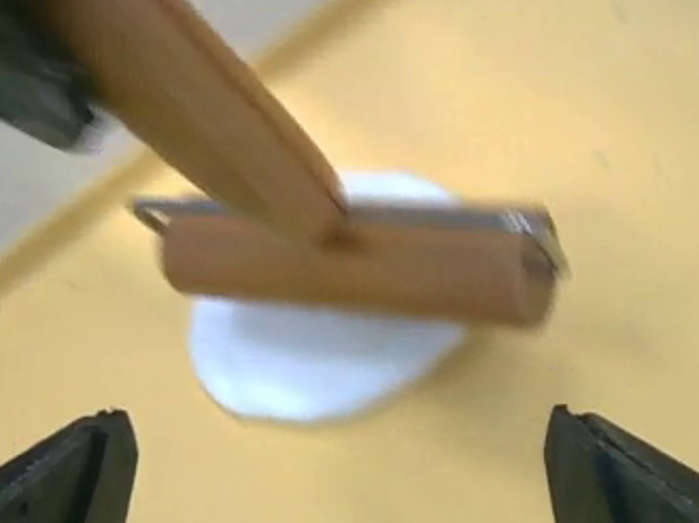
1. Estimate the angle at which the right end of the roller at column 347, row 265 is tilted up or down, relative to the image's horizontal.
Down by 2 deg.
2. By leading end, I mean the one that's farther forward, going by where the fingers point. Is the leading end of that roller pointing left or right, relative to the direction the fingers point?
Left.
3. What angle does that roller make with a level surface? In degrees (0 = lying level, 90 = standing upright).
9 deg.
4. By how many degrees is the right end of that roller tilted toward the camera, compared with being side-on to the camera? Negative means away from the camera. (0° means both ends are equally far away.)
29
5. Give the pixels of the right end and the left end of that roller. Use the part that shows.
column 564, row 273 and column 130, row 257
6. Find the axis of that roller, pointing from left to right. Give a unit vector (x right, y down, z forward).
[0.89, 0.03, -0.46]
